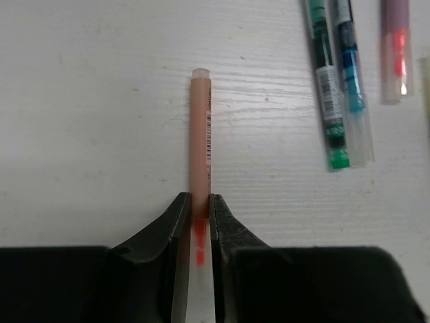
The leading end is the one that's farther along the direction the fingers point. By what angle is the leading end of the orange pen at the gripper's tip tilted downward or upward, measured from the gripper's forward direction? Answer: Upward by 38 degrees.
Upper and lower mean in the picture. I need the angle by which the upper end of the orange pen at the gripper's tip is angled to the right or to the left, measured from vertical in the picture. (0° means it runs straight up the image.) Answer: 0 degrees.
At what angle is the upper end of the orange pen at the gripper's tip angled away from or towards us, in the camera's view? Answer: Away from us by 2 degrees.
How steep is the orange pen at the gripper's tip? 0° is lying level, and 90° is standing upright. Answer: 0 degrees.
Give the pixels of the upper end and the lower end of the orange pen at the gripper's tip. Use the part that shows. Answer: 199,68 and 200,265
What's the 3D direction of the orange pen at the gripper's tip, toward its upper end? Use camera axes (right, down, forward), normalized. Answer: [-0.01, -1.00, 0.05]
